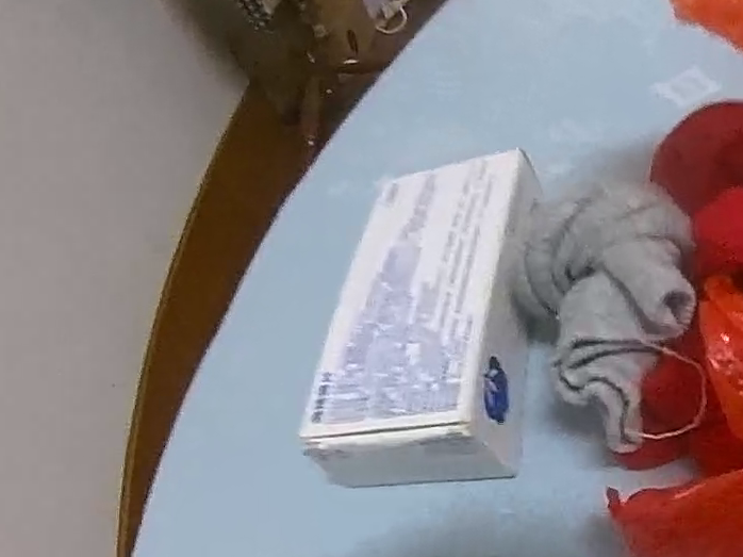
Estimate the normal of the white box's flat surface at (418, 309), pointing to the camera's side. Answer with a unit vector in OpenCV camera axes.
(-0.50, -0.62, -0.60)
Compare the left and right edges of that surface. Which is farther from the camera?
the left edge
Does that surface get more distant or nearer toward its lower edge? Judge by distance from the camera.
nearer
